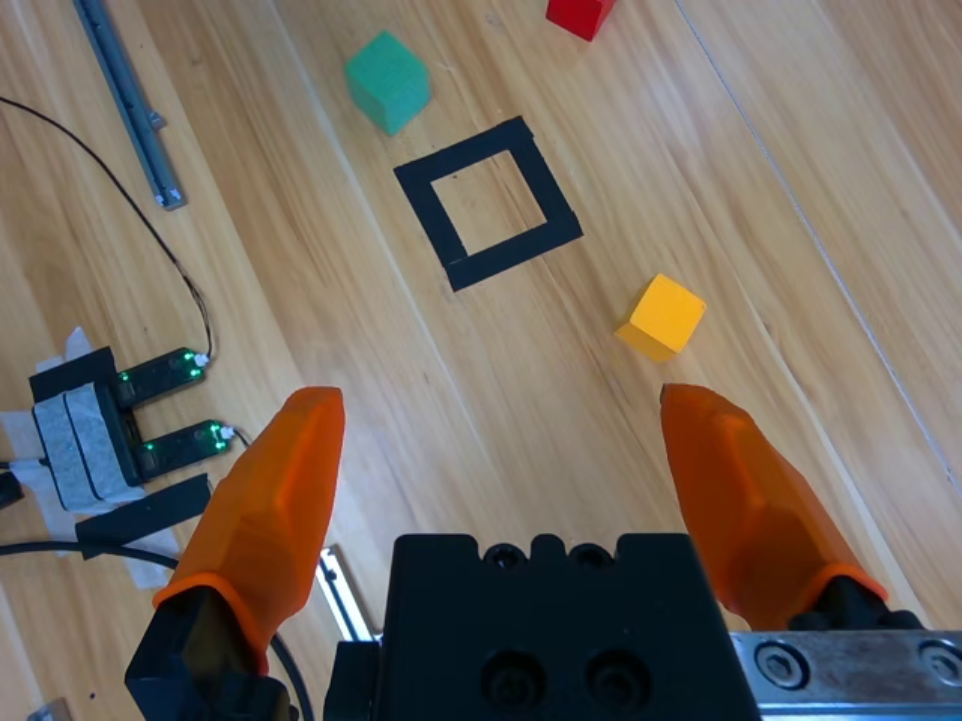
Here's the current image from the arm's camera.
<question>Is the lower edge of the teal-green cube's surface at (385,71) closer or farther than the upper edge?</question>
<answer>closer</answer>
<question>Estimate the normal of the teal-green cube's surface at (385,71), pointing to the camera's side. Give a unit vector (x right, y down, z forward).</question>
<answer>x=0.05, y=-0.16, z=-0.99</answer>
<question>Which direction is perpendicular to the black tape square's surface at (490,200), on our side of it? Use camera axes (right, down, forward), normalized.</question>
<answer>x=0.04, y=-0.16, z=-0.99</answer>
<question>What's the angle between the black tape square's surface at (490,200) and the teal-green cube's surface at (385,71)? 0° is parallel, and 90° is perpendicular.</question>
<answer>1°</answer>
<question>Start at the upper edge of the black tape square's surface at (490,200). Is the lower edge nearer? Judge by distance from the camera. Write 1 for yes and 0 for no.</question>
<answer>1</answer>
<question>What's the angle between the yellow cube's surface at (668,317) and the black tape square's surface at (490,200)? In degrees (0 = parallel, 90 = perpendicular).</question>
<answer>1°</answer>
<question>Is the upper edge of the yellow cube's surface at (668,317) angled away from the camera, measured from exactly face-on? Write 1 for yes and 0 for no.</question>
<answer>1</answer>
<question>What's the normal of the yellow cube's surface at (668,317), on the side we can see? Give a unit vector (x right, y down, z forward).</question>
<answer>x=0.03, y=-0.15, z=-0.99</answer>
